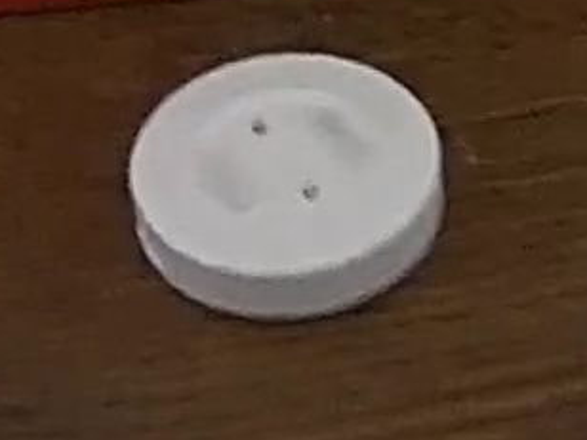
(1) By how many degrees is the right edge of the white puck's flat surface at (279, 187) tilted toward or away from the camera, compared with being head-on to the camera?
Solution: 7° toward
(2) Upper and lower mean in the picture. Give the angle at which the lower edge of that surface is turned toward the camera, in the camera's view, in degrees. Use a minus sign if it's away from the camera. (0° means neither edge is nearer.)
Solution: 41
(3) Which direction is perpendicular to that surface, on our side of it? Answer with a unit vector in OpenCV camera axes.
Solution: (-0.08, -0.63, -0.77)
